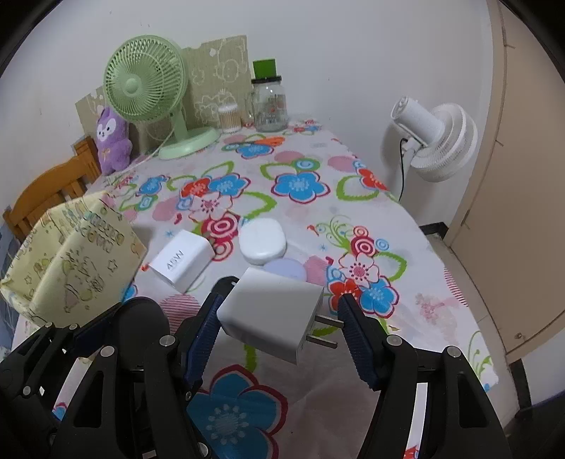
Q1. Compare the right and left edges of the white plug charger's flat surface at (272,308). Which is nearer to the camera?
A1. right

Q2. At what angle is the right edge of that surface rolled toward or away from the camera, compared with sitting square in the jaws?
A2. 6° toward

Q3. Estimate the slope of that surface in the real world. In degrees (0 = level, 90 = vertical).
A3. 7°

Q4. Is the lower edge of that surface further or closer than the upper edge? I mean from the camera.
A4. closer

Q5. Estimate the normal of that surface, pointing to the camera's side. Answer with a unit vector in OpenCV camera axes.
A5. [-0.09, -0.80, -0.60]

